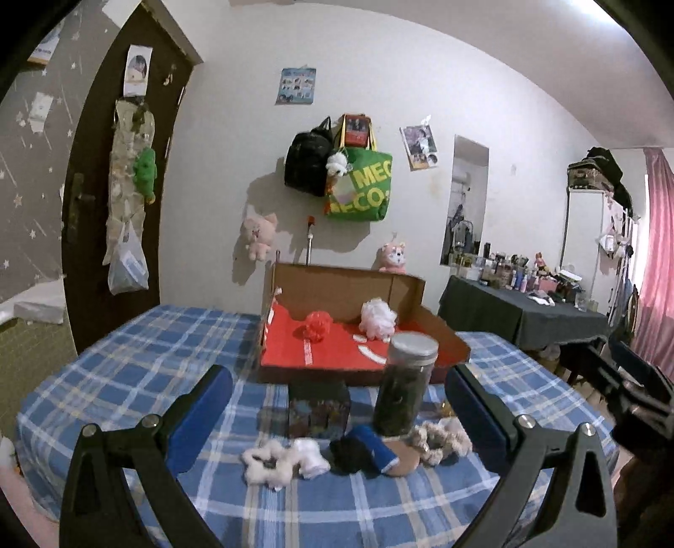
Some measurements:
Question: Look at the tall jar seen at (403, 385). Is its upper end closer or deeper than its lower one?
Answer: closer

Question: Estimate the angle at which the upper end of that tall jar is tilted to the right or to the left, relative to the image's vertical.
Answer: 18° right

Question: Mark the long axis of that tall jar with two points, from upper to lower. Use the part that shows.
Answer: (419, 333) and (385, 436)

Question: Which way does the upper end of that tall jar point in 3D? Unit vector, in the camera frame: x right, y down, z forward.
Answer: x=0.16, y=-0.97, z=-0.16

